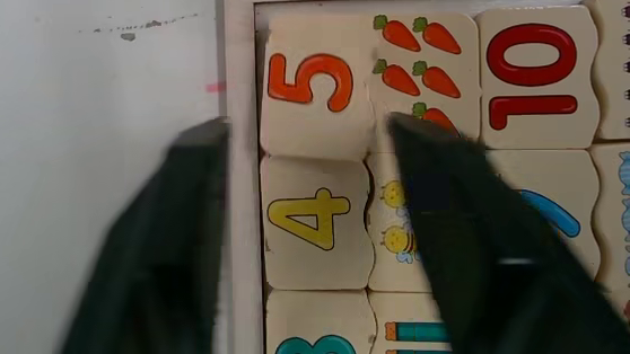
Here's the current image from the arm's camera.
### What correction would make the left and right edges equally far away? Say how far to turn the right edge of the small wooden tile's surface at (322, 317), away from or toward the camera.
0°

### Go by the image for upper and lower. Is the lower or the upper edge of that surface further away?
Lower

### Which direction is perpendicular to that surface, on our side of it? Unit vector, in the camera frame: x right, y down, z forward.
x=-0.01, y=0.18, z=-0.98

